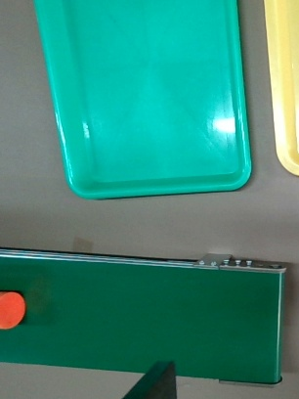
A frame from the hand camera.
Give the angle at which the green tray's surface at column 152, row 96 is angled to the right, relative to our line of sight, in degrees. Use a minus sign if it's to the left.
-26
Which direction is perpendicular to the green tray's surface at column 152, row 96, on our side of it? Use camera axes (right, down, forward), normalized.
[-0.45, 0.10, -0.89]
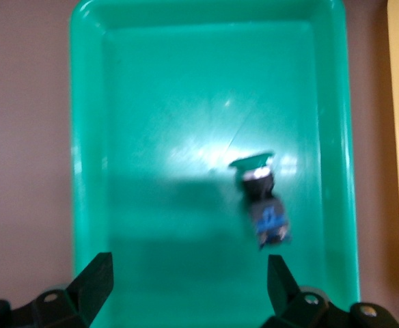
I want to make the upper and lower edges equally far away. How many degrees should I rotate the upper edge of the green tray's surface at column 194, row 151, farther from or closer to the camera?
Turn it closer to the camera by 4 deg
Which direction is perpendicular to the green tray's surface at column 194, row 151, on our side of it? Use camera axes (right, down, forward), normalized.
[-0.05, -0.03, -1.00]
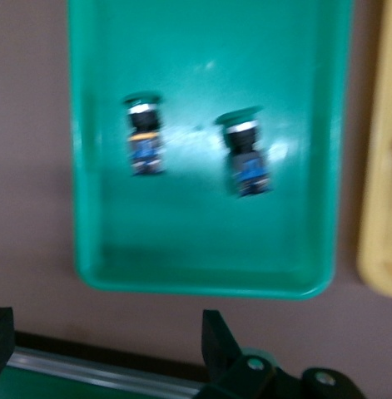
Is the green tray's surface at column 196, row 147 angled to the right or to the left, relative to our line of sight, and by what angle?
Right by 2 deg
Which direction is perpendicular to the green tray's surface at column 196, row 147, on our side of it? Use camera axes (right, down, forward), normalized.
[0.04, 0.13, -0.99]
